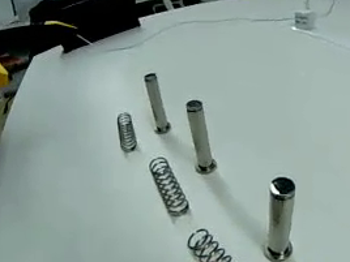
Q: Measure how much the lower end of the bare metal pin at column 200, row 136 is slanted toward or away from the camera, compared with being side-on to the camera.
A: away from the camera by 36 degrees
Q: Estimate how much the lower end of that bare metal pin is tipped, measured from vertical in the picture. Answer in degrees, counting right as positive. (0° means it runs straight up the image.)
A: 12
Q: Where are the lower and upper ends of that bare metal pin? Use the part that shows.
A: column 208, row 173 and column 192, row 100
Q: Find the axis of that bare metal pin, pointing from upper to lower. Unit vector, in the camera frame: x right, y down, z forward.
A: x=0.22, y=0.81, z=0.55
